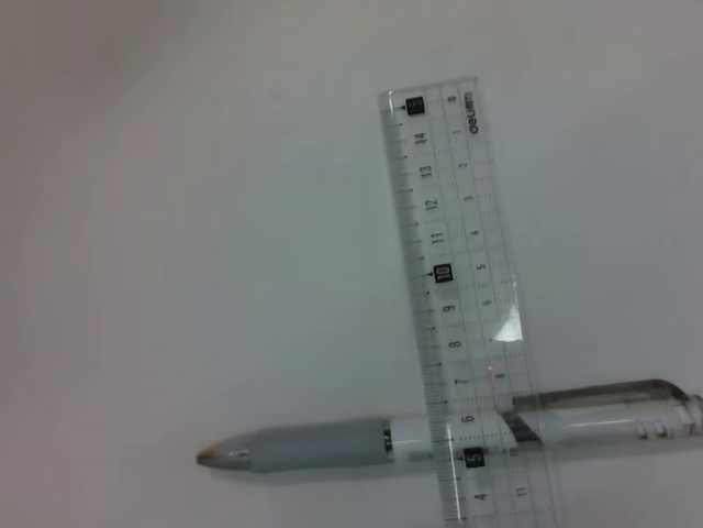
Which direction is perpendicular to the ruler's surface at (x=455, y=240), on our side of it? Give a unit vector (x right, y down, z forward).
x=-0.08, y=-0.06, z=-0.99
